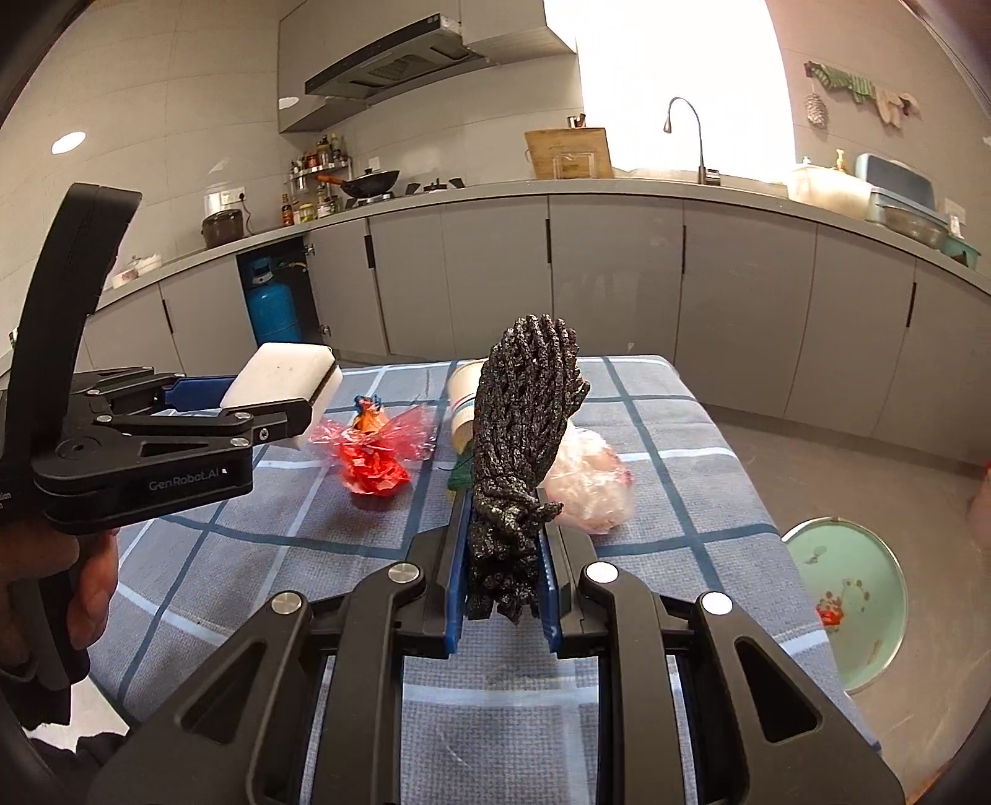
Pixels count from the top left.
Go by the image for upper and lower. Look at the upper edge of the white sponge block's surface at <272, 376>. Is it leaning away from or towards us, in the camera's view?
away from us

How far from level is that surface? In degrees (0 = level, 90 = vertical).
23 deg

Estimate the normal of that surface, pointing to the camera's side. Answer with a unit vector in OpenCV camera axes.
[-0.06, -0.62, -0.78]

